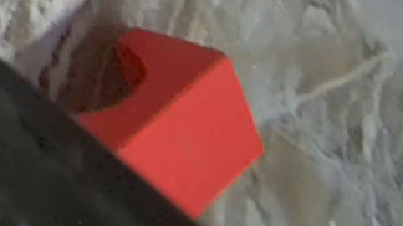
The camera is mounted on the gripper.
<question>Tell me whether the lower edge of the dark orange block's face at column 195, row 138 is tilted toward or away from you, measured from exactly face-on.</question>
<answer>Away</answer>
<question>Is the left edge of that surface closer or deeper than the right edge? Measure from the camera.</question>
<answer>Closer</answer>
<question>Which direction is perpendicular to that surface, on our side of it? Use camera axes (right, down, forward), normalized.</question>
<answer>[0.79, 0.22, -0.57]</answer>
